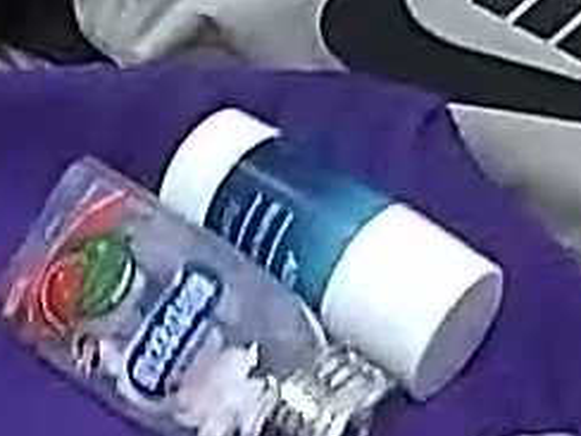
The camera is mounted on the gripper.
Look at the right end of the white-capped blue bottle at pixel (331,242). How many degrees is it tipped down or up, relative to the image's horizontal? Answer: Down by 37°
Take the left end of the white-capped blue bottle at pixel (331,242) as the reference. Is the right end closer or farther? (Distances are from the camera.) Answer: Closer
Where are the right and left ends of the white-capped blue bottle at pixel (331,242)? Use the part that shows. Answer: (474,354) and (184,136)
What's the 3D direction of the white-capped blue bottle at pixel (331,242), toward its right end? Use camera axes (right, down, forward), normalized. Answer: x=0.73, y=0.54, z=-0.42
